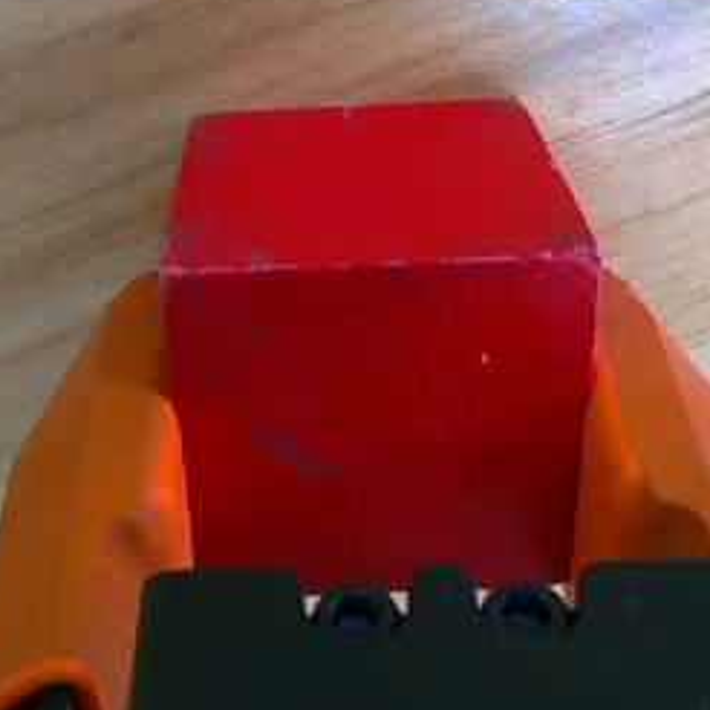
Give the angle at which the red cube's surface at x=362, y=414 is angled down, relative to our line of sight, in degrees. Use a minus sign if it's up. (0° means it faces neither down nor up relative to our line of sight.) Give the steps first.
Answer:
Normal (right, down, forward): x=0.06, y=0.56, z=-0.82
Result: 37
